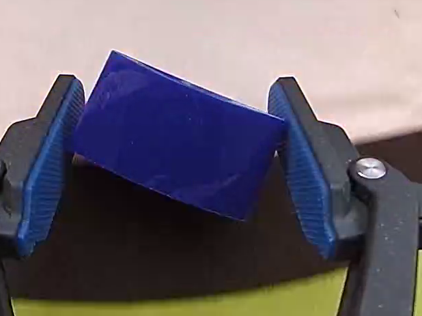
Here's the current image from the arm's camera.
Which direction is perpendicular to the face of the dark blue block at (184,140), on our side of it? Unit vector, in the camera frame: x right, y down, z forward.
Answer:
[0.08, 0.18, -0.98]
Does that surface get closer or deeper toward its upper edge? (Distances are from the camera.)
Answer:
Closer
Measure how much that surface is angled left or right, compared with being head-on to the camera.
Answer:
Right by 1 deg
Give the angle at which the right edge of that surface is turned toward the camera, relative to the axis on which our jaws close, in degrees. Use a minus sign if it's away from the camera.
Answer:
1
